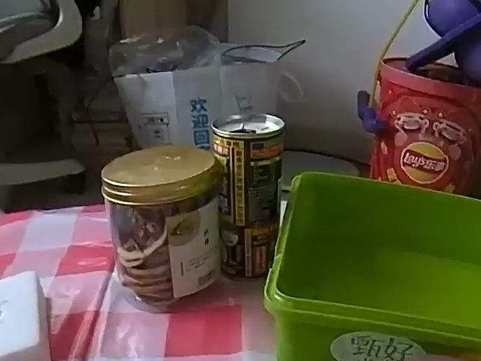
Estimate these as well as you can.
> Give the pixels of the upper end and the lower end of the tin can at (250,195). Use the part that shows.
(251,113) and (249,277)
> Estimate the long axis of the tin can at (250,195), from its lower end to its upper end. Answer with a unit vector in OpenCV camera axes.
(0.00, -0.93, -0.37)
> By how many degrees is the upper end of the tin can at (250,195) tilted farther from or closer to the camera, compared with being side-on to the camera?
closer to the camera by 24 degrees
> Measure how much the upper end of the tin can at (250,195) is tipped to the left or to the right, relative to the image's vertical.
to the right by 1 degree
